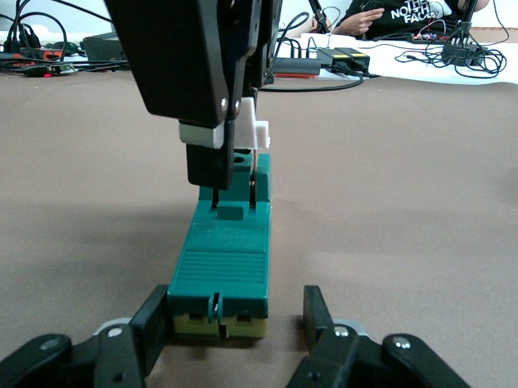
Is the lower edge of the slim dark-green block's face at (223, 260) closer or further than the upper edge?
closer
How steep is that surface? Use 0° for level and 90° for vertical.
3°
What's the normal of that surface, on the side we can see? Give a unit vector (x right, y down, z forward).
(0.00, -0.81, -0.58)
